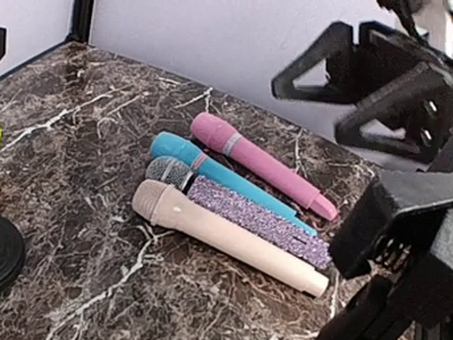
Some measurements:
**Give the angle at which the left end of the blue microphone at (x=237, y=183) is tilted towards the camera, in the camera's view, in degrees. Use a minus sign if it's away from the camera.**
-6

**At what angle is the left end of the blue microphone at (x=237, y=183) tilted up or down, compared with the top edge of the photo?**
31° up

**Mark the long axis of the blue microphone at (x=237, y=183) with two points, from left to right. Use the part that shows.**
(x=155, y=137) and (x=317, y=233)

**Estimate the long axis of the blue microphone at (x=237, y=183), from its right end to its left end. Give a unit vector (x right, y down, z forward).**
x=-0.85, y=-0.50, z=0.14

